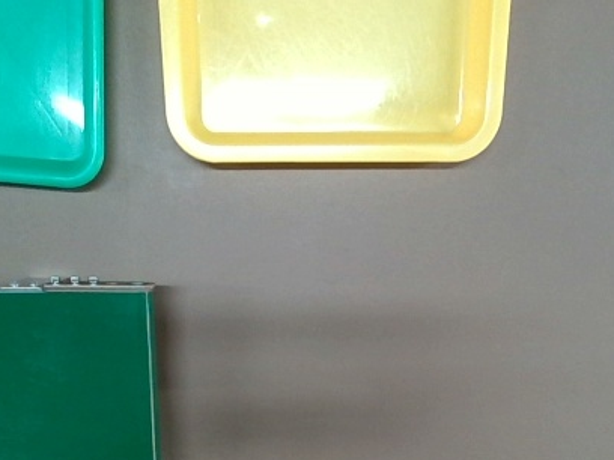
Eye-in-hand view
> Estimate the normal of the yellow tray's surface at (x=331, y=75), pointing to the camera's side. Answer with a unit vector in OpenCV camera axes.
(0.06, 0.04, -1.00)
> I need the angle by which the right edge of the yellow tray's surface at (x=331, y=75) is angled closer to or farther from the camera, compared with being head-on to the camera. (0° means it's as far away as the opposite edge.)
Farther from the camera by 6 deg.
